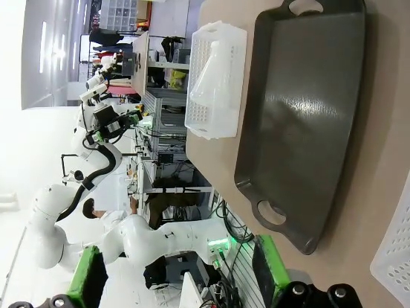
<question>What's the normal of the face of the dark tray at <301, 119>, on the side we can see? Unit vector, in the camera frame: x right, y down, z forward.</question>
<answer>[-0.93, -0.01, -0.36]</answer>
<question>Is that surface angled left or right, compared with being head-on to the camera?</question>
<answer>Left.</answer>
